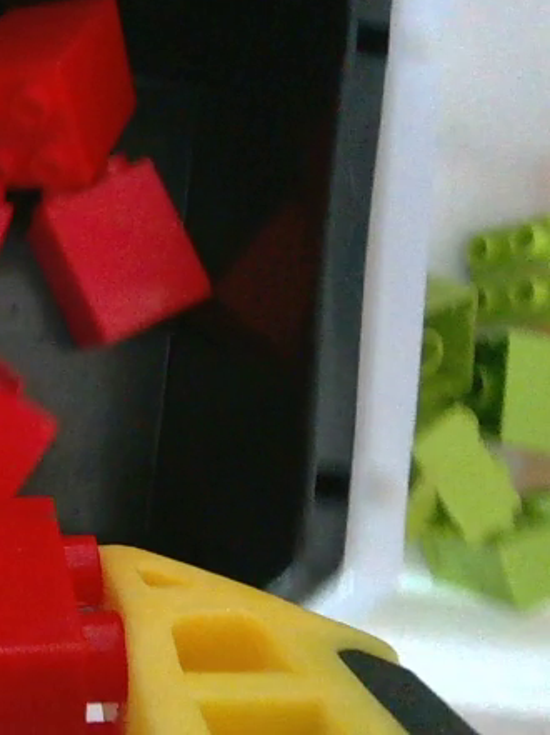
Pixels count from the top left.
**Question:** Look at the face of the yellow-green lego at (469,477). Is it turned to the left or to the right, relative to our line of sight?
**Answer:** Right

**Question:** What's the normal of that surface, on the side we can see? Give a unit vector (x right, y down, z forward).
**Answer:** x=0.48, y=-0.02, z=-0.88

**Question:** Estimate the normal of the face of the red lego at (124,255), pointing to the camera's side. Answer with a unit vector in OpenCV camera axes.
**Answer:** x=0.47, y=-0.02, z=-0.88

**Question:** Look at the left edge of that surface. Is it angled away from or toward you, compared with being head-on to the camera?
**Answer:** Toward

